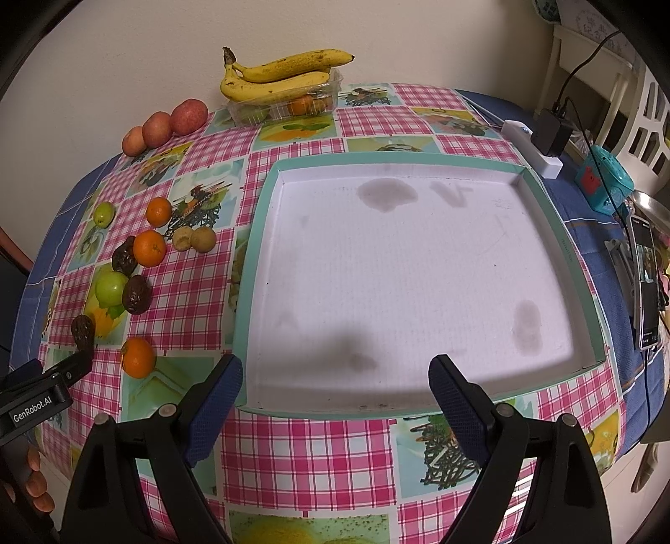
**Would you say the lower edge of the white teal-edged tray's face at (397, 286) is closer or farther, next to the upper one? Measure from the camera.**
Closer.

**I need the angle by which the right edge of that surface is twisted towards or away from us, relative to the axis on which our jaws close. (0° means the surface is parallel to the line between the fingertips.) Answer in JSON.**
{"direction": "towards", "degrees": 5}

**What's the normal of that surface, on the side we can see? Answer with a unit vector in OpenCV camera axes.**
x=-0.08, y=-0.49, z=-0.87

